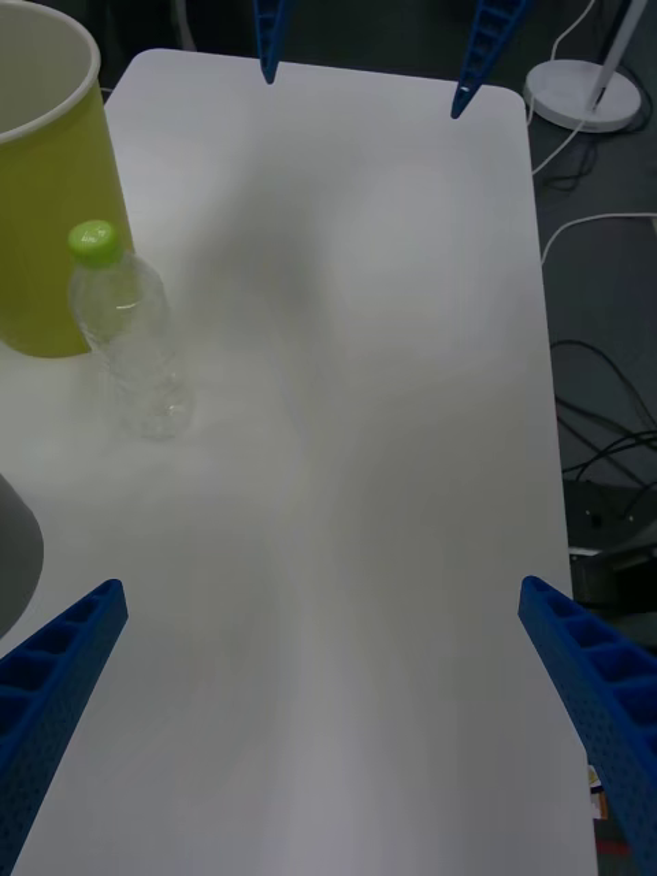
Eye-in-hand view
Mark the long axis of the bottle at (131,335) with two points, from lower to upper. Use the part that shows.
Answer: (169,437) and (88,221)
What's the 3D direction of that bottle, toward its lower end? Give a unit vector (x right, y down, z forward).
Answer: (-0.06, 0.51, 0.86)
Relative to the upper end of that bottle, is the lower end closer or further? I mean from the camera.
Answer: Further
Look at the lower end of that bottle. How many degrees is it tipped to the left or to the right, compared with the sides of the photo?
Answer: 20 deg right
